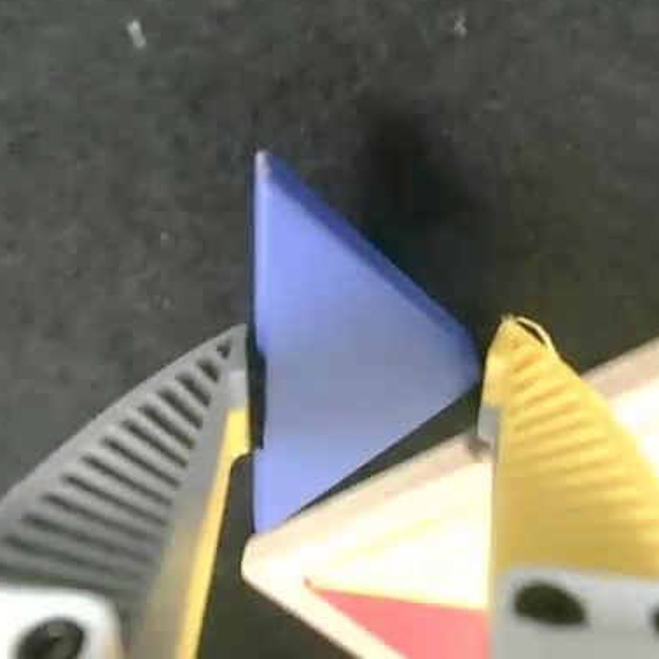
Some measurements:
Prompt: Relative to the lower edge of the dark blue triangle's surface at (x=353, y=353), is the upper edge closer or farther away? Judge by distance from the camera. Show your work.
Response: Normal (right, down, forward): (0.08, 0.64, -0.77)
Result: closer

